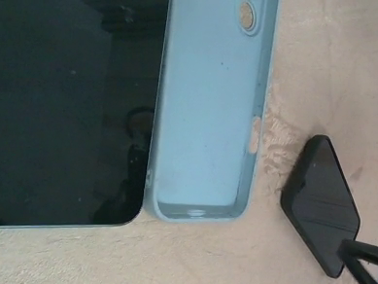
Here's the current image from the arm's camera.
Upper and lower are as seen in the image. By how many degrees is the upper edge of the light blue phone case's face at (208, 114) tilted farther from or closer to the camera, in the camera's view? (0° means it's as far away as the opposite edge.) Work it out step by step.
Normal (right, down, forward): [0.69, 0.05, -0.72]
Result: 1 degree closer to the camera
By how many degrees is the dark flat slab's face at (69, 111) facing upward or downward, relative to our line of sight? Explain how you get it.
Normal (right, down, forward): [0.66, 0.06, -0.75]
Result: 0 degrees
